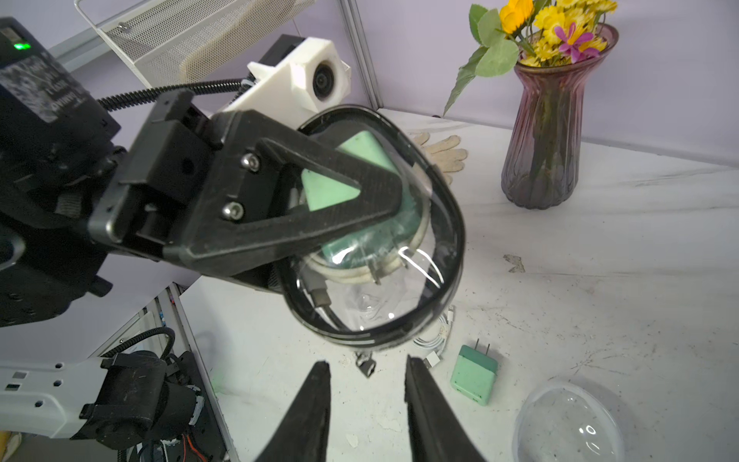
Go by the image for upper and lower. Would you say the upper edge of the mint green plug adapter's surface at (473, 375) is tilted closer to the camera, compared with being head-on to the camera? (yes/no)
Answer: No.
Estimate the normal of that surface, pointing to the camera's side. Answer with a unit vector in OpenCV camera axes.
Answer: x=-0.31, y=-0.59, z=-0.75
